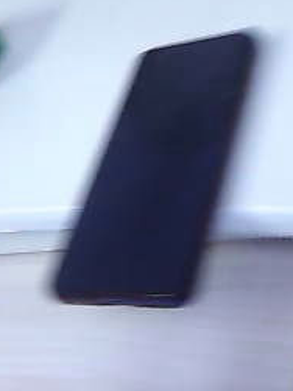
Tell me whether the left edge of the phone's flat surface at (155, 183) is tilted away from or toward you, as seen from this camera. away
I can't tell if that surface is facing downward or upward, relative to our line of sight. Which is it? up
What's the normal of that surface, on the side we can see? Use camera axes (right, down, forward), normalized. x=-0.46, y=-0.62, z=-0.63
